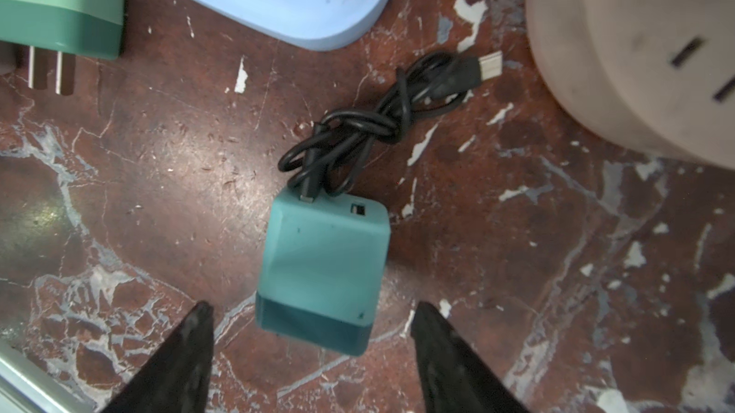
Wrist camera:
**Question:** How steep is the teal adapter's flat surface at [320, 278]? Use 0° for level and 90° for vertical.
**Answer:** 2°

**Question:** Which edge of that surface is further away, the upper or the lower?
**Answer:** lower

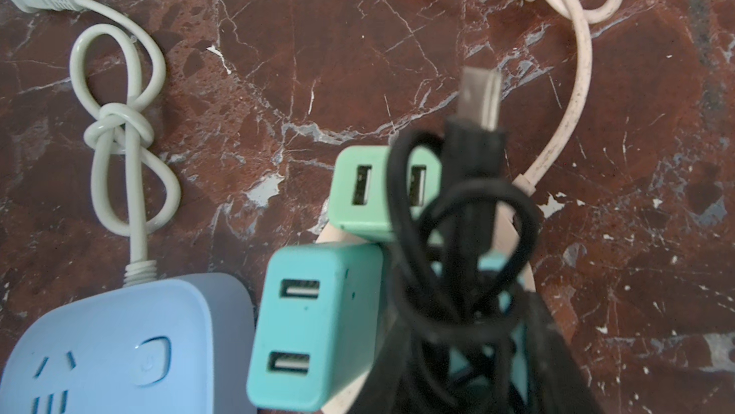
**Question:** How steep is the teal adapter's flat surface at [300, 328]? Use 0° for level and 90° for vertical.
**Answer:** 1°

